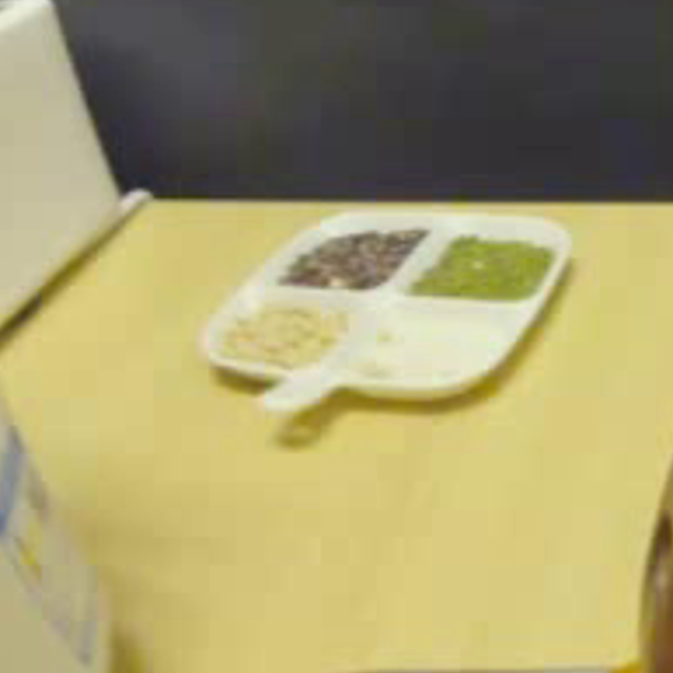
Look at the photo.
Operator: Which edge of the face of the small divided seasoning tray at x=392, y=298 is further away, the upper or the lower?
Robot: The upper edge
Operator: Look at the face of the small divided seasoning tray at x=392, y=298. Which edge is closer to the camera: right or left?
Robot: The right edge
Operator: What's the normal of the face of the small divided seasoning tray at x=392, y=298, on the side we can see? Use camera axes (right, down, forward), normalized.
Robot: (-0.20, -0.83, -0.52)
